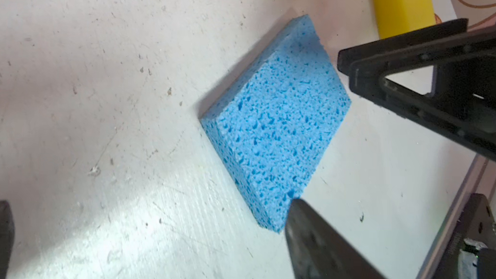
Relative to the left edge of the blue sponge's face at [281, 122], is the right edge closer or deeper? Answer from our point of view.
Deeper.
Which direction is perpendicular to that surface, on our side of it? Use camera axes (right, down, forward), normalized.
x=0.73, y=0.01, z=-0.68
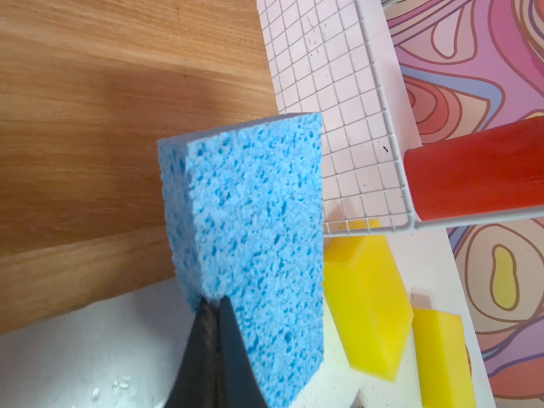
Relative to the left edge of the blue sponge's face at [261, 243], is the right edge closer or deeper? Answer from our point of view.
Deeper.
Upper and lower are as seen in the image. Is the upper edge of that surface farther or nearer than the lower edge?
Nearer.
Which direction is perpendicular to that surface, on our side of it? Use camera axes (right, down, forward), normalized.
x=0.77, y=0.20, z=-0.61
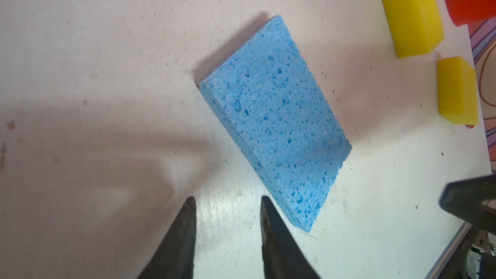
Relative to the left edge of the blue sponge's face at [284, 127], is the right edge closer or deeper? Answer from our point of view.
Deeper.
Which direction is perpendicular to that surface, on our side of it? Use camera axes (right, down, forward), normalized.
x=0.56, y=0.07, z=-0.82
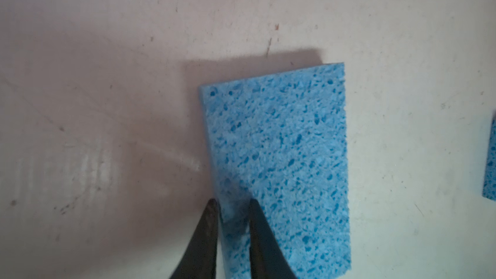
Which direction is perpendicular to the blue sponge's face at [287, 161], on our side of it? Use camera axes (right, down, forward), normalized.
x=0.38, y=0.28, z=-0.88
